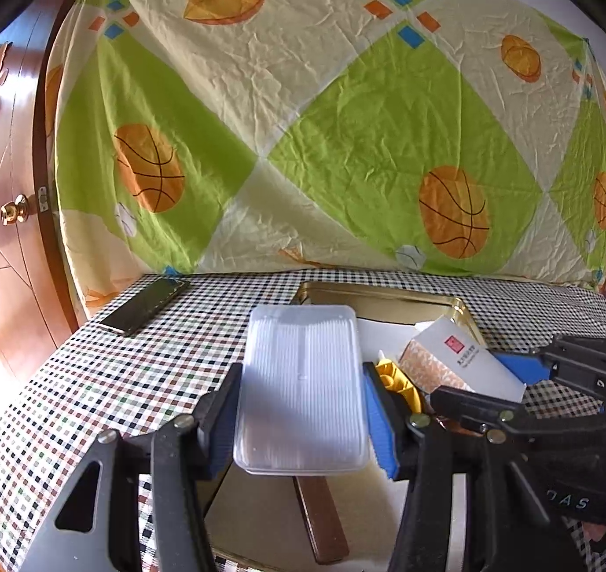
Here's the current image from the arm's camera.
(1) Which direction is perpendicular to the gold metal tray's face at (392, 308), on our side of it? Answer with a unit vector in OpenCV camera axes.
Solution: [-0.20, 0.40, -0.89]
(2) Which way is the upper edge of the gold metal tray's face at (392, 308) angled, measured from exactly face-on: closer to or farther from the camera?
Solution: closer
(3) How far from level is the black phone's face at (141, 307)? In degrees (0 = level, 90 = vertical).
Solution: 1 deg
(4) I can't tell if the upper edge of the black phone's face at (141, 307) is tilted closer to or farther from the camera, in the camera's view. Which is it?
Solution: farther
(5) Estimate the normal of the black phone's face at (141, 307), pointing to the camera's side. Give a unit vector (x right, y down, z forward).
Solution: [0.00, -0.90, -0.44]
